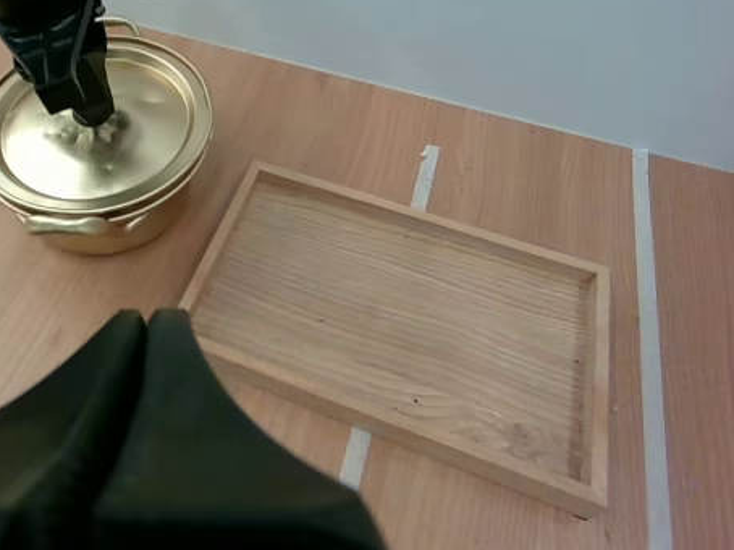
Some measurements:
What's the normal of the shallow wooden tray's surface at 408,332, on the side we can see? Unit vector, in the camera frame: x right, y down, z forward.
(0.17, -0.52, -0.84)
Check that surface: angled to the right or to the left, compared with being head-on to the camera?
right
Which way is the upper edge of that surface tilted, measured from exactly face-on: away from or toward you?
away
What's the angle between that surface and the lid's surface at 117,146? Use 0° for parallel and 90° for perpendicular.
1°
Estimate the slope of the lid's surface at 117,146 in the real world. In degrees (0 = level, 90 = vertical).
1°
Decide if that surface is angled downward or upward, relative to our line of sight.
up
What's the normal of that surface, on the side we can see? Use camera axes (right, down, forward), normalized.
(0.16, -0.54, -0.83)
